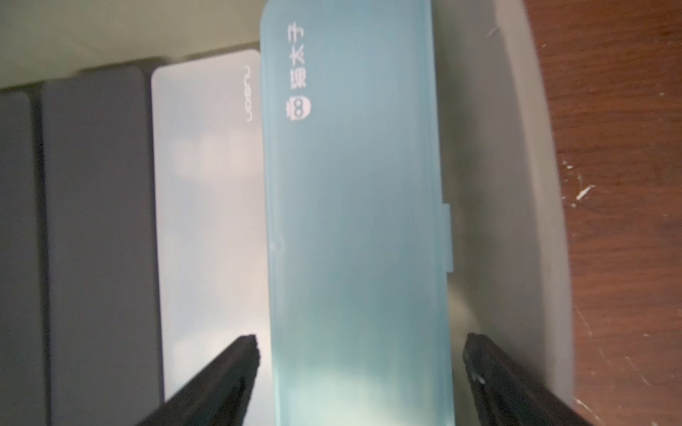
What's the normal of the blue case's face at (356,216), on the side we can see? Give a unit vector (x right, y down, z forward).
[-0.13, -0.05, -0.99]
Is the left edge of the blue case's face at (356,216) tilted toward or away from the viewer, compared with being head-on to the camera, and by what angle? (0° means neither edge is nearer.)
4 degrees away
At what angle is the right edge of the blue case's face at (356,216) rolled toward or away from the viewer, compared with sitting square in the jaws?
5 degrees toward
